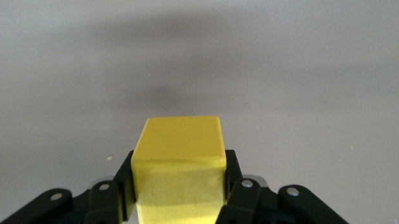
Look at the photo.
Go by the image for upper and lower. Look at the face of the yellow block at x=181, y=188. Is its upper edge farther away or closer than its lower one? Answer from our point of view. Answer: closer
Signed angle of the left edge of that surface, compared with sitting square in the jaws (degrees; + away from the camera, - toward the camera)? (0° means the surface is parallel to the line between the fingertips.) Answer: 0
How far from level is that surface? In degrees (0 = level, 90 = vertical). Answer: 5 degrees
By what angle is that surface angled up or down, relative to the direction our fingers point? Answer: 9 degrees down
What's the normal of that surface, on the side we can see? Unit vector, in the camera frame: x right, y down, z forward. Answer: (0.01, 0.42, -0.91)
